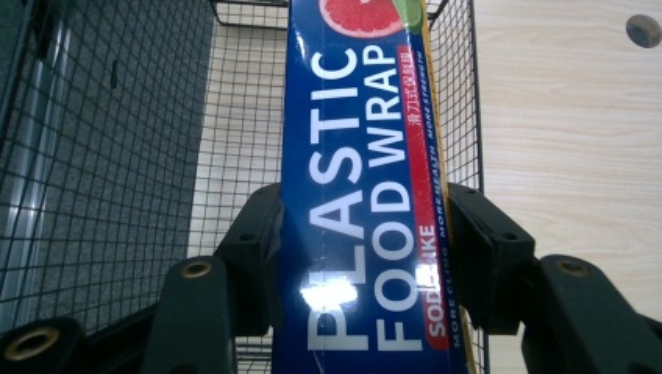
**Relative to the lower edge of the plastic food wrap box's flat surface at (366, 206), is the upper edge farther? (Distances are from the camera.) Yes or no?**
yes

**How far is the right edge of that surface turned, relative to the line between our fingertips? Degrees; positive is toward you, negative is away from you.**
5

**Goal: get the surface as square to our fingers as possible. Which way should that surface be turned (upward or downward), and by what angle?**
turn it 38° down

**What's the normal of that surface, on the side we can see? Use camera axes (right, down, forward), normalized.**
[-0.09, -0.33, -0.94]

